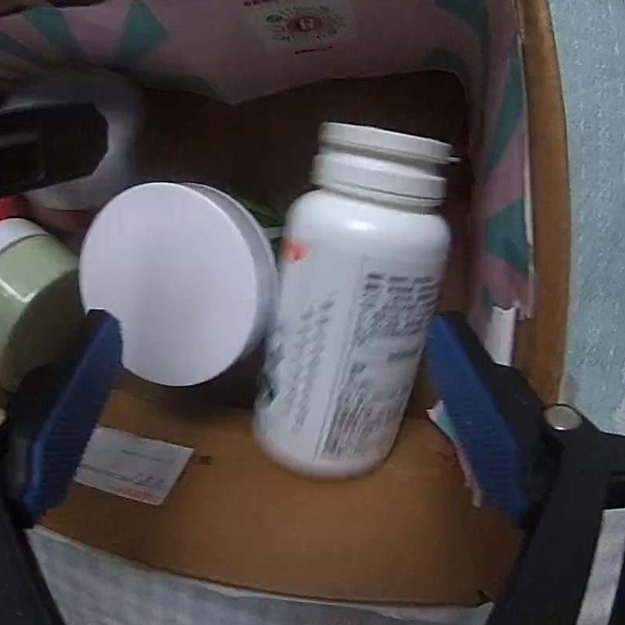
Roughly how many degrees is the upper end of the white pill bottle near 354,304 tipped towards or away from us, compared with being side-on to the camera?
16° towards
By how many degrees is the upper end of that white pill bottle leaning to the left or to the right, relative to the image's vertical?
11° right
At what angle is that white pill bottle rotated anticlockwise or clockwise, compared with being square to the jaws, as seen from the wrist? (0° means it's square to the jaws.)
8° clockwise
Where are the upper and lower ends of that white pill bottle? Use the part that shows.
382,129 and 317,477
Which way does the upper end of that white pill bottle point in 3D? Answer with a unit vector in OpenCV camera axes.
[0.16, -0.95, -0.27]
